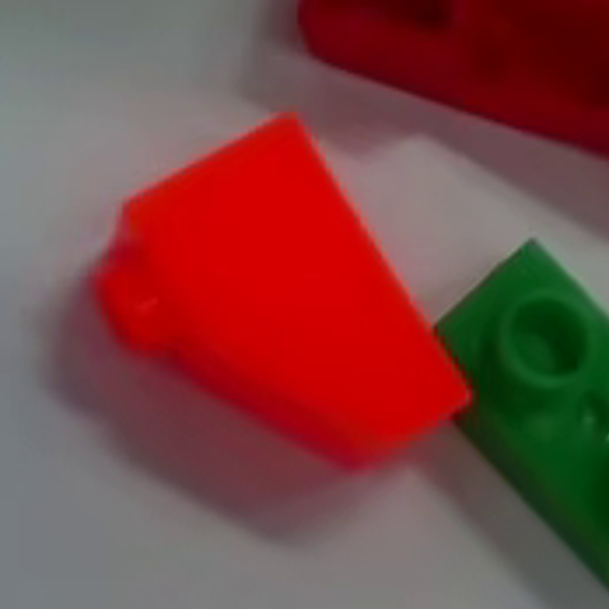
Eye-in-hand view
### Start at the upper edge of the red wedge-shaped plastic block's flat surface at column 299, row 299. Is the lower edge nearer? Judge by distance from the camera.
Yes

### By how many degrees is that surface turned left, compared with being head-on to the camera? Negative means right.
-9

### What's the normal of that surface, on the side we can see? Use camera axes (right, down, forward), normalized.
(0.16, -0.21, -0.97)

